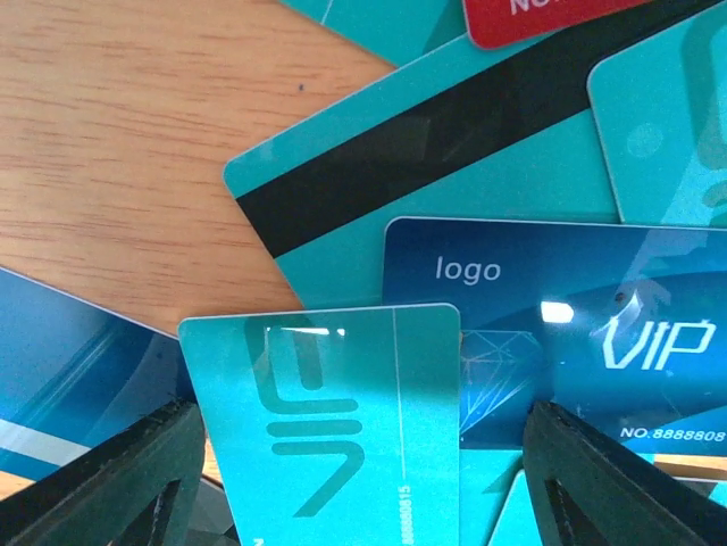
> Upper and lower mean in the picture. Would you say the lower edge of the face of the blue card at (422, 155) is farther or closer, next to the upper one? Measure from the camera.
farther
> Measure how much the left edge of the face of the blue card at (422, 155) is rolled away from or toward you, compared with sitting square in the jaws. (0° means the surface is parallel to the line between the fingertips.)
1° toward me
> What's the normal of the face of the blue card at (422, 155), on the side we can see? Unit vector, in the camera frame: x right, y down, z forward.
[0.00, 0.42, -0.91]
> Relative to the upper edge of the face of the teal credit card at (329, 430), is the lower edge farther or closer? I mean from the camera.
farther
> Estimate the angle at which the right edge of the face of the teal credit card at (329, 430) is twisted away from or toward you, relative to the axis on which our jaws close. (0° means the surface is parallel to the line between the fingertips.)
1° away from me
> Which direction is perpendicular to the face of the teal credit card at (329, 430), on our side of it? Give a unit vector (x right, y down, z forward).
[0.00, 0.42, -0.91]
